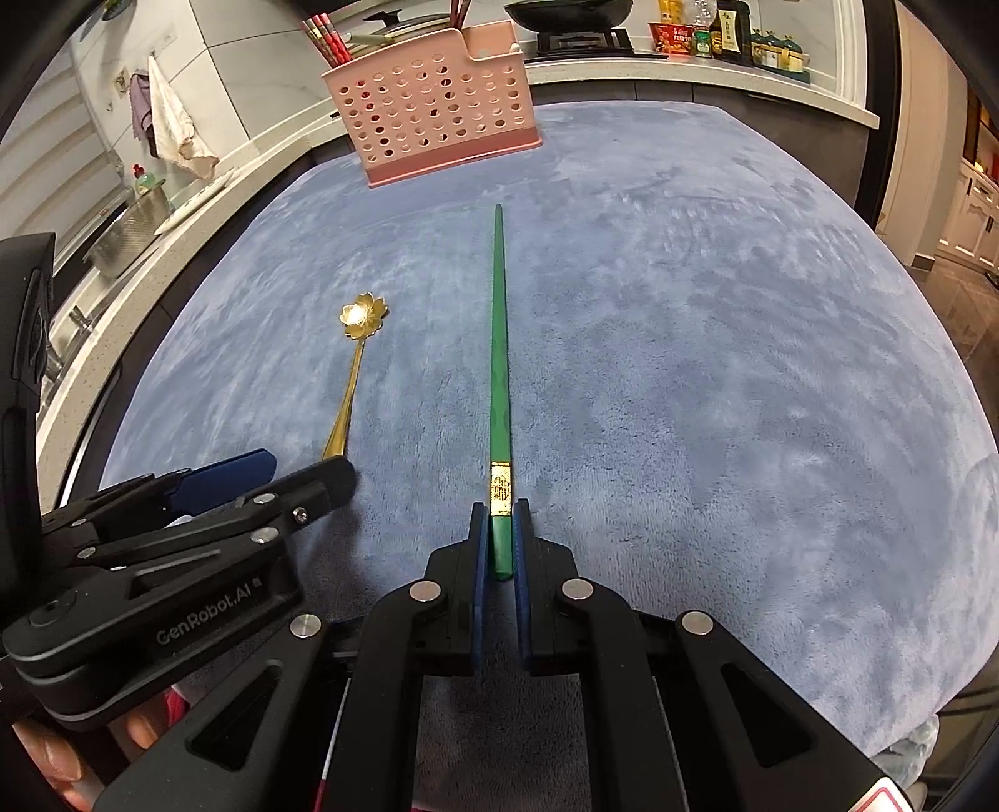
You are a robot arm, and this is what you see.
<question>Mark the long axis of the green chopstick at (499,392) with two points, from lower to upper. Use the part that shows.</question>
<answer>(501,580) and (498,205)</answer>
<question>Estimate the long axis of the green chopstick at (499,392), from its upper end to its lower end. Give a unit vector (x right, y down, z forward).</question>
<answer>(0.01, 0.82, -0.58)</answer>
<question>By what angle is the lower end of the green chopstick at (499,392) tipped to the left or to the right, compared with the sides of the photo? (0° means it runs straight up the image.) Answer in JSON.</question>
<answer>{"direction": "none", "degrees": 0}</answer>
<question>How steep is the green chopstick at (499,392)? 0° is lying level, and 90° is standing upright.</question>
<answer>1°</answer>
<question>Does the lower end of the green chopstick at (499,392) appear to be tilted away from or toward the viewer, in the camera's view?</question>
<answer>Toward</answer>
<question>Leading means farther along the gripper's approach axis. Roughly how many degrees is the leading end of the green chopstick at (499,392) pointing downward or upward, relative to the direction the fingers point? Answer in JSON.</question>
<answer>{"direction": "up", "degrees": 42}</answer>
